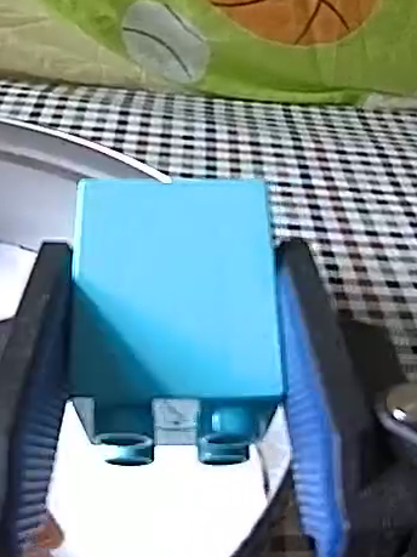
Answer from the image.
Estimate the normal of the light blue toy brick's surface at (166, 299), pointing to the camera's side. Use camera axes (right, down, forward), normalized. [0.07, -0.35, -0.94]
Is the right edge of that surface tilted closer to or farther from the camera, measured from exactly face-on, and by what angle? Farther by 1°
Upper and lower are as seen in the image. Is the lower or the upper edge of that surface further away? Upper
